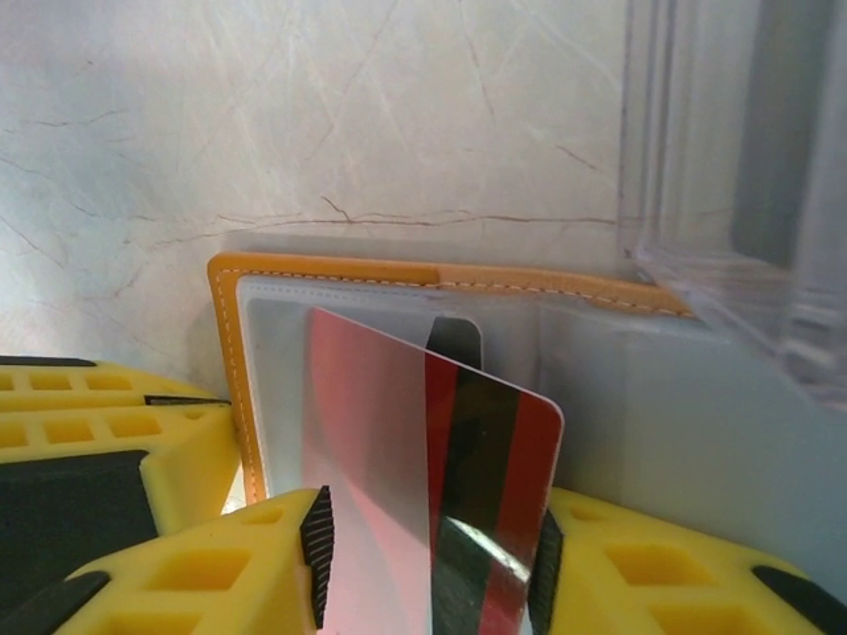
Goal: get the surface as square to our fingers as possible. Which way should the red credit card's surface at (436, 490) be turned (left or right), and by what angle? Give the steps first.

Normal (right, down, forward): (-0.62, 0.17, -0.77)
Fingers: (-0.01, -0.44, 0.90)
Result: turn it right by 40°

